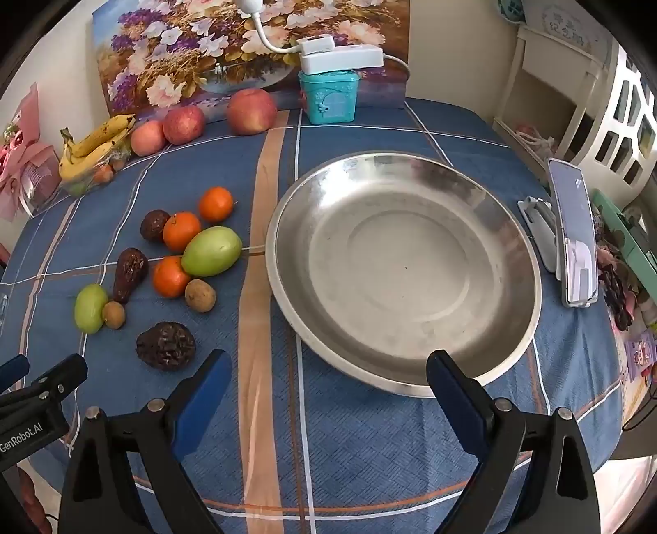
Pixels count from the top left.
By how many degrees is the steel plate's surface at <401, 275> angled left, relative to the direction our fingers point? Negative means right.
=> 2
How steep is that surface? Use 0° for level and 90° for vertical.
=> 0 degrees.
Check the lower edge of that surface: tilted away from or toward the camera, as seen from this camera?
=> Toward the camera.
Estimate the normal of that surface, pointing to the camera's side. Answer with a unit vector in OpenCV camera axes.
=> x=-0.01, y=-0.53, z=-0.85
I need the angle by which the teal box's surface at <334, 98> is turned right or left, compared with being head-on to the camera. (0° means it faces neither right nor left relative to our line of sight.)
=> 16 degrees right.
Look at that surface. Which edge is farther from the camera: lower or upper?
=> The lower edge.
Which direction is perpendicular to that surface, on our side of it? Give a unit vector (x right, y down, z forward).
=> x=0.25, y=0.83, z=-0.49
